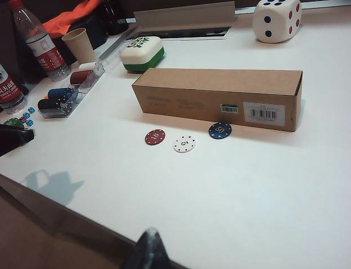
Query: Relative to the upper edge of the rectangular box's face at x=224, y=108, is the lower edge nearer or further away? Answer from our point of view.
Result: further away
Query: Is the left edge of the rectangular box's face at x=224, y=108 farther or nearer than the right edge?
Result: farther
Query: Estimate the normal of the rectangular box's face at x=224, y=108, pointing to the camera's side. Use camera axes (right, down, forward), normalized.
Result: x=-0.46, y=0.66, z=-0.59
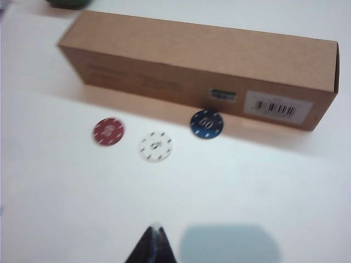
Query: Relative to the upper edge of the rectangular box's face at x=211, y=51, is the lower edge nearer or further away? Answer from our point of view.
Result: nearer
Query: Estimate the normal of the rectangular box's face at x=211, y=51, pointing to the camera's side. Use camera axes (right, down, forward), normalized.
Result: x=-0.15, y=-0.44, z=-0.89
